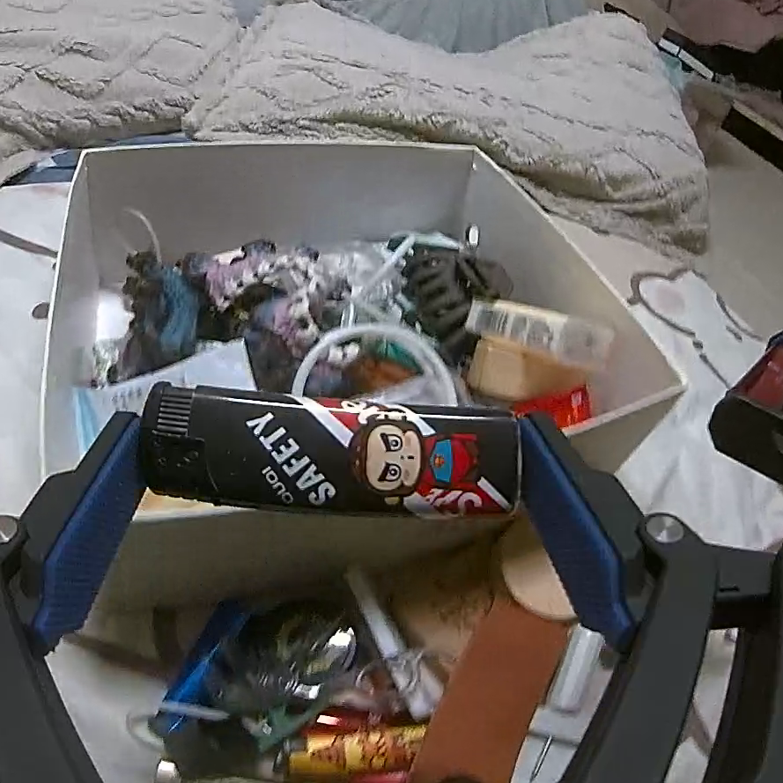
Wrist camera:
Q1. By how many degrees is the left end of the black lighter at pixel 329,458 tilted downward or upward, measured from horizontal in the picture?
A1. Upward by 6 degrees.

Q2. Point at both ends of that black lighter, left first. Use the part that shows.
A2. 137,429 and 523,471

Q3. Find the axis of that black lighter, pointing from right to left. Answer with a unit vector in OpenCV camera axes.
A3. (-0.99, -0.10, -0.10)

